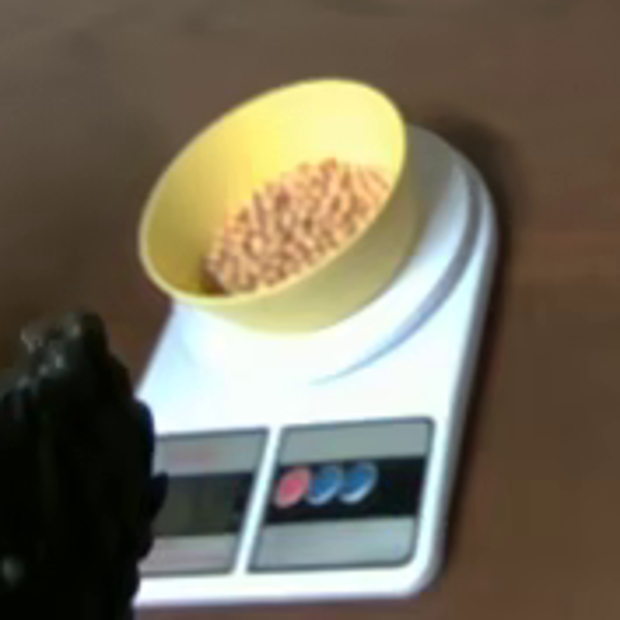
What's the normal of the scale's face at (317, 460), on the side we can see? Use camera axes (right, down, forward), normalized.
x=-0.45, y=-0.50, z=-0.74
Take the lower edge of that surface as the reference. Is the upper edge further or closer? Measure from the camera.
Further
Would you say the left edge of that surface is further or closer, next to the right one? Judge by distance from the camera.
Further
